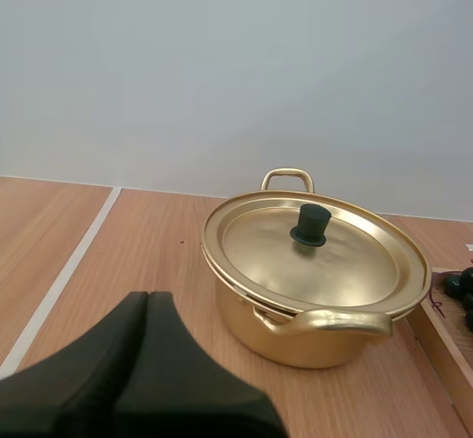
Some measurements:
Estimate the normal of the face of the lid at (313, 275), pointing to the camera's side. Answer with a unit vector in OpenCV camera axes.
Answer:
[0.10, -0.86, -0.49]
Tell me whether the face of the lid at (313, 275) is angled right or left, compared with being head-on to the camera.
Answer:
Right.
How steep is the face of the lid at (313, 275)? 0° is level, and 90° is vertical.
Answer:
1 degree.
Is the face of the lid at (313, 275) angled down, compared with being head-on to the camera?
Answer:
No.
